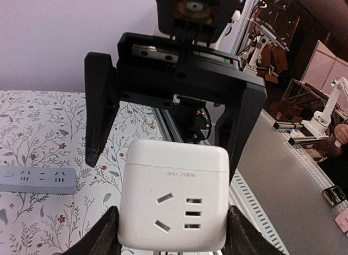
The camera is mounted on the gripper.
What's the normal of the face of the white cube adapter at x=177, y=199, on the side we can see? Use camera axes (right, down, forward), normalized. (0.11, -0.36, -0.92)
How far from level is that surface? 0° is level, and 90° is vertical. 34 degrees
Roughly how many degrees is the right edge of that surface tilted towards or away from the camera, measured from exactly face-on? 7 degrees away from the camera
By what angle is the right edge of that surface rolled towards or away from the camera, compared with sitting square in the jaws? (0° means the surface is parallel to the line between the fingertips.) 6 degrees away from the camera
